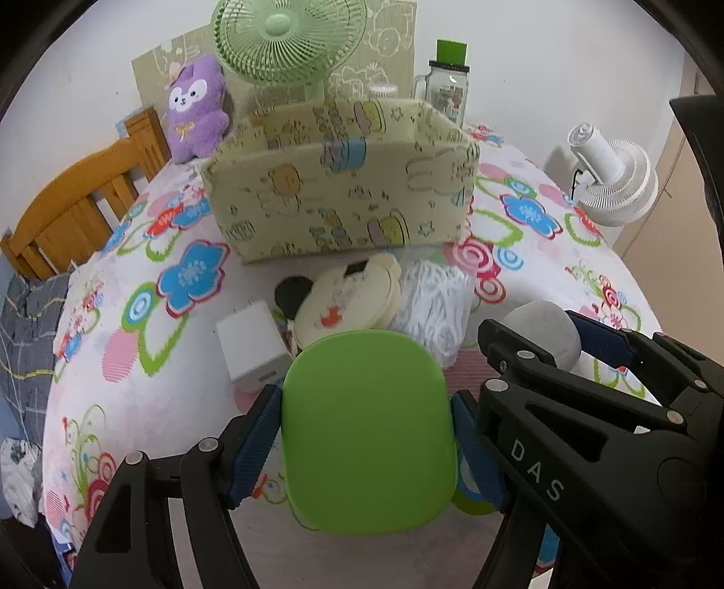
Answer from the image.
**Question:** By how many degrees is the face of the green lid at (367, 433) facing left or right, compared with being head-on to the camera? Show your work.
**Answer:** Normal (right, down, forward): x=-0.03, y=-0.52, z=-0.85
Result: Left by 1 degree

